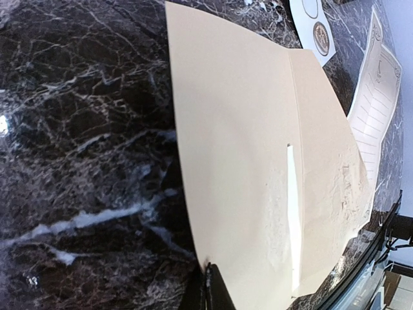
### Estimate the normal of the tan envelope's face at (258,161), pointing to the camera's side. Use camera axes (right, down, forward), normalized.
x=0.56, y=0.04, z=-0.83

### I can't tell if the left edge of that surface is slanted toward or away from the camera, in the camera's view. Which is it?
toward

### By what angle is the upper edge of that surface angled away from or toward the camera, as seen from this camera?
toward by 5°

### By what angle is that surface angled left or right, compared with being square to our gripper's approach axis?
right by 35°

